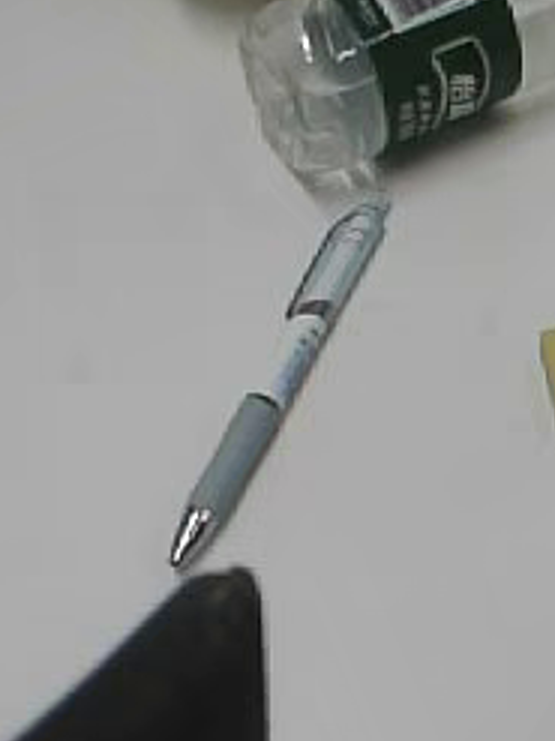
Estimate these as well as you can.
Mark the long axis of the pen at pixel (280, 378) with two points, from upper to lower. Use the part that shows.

(377, 193) and (178, 570)

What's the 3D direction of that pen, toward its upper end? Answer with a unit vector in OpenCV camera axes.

x=0.38, y=-0.73, z=0.57

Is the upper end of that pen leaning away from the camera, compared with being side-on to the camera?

yes

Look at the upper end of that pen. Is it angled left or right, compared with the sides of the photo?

right

